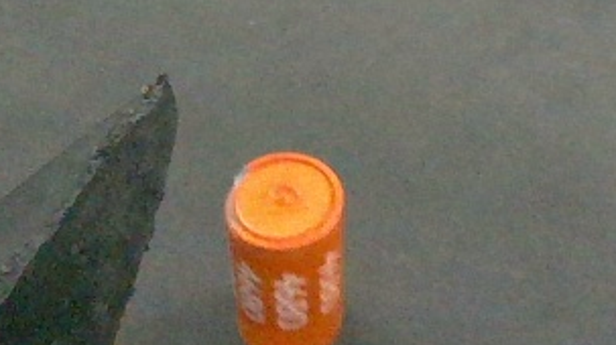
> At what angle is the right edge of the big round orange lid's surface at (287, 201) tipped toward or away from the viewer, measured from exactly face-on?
2 deg toward the viewer.
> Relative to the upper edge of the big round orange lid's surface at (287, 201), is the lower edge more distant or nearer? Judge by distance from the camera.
Nearer.
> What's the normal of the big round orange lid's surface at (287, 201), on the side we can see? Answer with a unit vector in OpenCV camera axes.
(-0.01, -0.68, -0.74)
